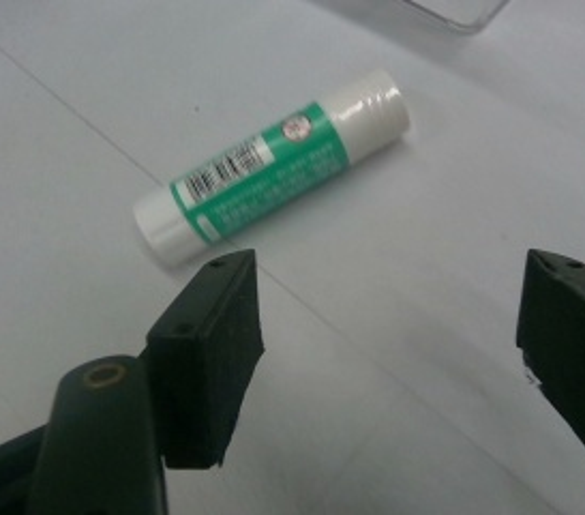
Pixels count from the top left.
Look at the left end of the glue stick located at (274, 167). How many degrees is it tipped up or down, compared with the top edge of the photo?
29° down
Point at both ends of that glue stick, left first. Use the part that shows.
(145, 239) and (401, 96)
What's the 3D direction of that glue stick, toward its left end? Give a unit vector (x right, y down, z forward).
x=-0.86, y=0.50, z=0.02
